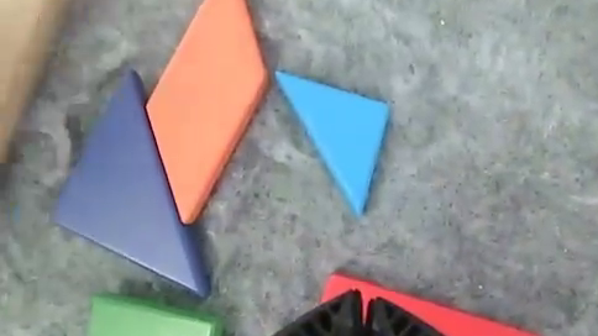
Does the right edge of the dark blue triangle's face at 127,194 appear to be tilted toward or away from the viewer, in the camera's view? Toward the viewer
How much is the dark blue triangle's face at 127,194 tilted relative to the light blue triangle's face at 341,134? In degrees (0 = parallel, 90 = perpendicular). 1°
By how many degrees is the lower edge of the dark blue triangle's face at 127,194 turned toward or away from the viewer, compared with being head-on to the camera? 2° toward the viewer
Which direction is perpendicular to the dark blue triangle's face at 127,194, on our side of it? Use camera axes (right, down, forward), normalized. [-0.10, -0.08, -0.99]
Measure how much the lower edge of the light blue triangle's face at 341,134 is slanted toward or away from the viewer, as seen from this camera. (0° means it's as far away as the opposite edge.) 7° toward the viewer
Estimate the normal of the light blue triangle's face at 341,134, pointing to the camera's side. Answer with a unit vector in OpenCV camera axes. [-0.08, -0.07, -0.99]
